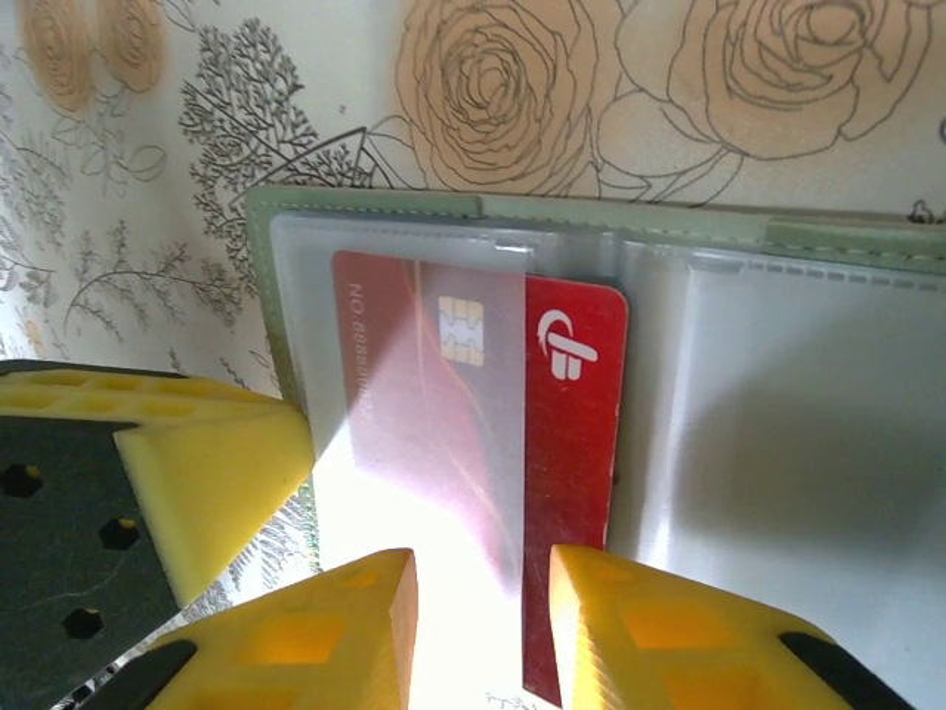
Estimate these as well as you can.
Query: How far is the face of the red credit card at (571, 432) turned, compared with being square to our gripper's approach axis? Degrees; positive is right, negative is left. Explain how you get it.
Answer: Normal (right, down, forward): (-0.54, 0.36, -0.76)
Fingers: (0.00, -0.42, 0.91)
Result: -32
